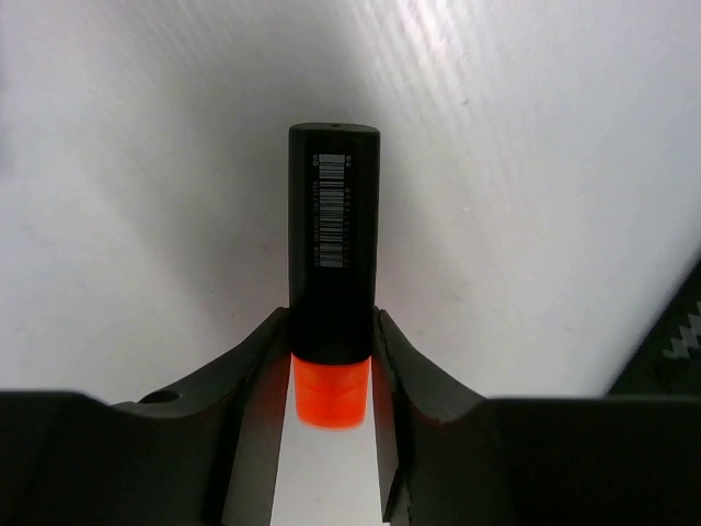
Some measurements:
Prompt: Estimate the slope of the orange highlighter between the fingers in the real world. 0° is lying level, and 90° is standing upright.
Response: 12°.

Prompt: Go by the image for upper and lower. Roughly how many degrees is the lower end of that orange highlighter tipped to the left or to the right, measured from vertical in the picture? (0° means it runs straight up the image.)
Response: 0°.

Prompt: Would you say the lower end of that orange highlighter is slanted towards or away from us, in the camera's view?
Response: Away from us.

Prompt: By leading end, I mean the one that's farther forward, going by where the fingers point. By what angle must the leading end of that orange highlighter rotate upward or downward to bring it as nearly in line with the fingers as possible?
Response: Turn it downward by 57°.

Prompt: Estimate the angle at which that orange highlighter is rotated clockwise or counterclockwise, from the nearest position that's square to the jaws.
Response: 0°.

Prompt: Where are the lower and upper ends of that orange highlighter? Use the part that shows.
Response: (331, 430) and (330, 124)

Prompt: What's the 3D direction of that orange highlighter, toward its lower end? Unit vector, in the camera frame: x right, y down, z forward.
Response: [-0.01, 0.95, 0.30]

